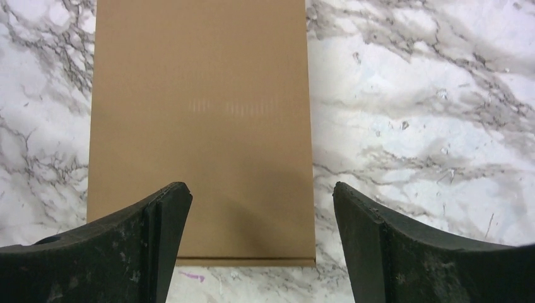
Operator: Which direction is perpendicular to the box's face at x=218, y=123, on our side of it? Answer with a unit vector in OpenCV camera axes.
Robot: (-0.12, -0.12, -0.99)
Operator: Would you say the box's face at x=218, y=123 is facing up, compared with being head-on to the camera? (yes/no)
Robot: yes
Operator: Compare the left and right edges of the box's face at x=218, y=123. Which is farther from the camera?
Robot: left
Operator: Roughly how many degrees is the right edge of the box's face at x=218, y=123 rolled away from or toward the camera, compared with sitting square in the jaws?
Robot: toward by 6 degrees
